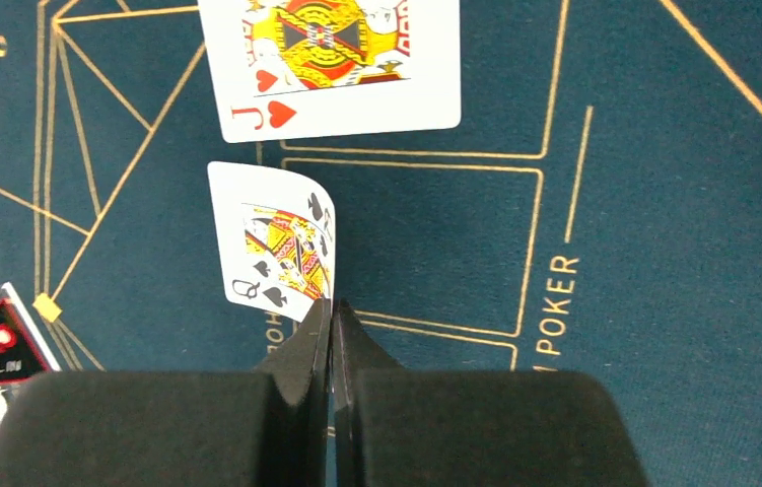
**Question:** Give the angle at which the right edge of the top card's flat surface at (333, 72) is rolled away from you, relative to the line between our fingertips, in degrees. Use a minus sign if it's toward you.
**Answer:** -21

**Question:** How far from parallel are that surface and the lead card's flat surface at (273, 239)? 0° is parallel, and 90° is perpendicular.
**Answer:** 3 degrees

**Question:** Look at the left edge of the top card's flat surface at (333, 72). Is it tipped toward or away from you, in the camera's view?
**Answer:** away

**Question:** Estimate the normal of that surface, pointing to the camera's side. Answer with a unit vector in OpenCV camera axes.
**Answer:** x=-0.28, y=0.34, z=-0.90

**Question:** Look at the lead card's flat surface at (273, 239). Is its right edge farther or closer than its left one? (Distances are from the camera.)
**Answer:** closer

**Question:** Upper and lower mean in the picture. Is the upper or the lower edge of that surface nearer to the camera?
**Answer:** upper

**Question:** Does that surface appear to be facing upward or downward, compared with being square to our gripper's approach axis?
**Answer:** up

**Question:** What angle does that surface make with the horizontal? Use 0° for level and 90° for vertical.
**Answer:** 3 degrees

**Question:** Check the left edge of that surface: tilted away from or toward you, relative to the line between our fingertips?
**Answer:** away

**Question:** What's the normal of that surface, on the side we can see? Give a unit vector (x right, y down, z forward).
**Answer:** x=-0.33, y=0.34, z=-0.88

